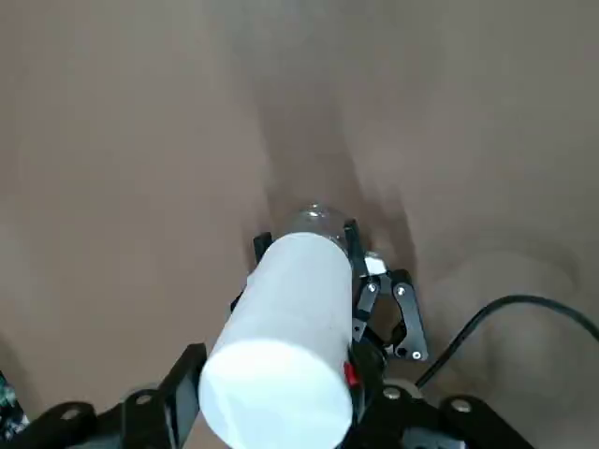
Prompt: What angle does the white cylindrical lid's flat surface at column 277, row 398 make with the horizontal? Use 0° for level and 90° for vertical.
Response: 8 deg

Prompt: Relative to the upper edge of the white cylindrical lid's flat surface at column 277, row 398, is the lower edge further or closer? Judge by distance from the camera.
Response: further

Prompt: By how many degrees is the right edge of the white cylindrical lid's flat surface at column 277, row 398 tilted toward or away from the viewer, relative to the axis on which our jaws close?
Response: 5 deg toward

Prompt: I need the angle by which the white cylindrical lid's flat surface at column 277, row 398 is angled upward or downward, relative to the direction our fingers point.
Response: 4 deg down

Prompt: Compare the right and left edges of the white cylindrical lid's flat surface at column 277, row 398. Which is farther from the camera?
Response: left

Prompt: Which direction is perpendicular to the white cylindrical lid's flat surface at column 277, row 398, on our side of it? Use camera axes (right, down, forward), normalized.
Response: x=-0.09, y=0.18, z=-0.98

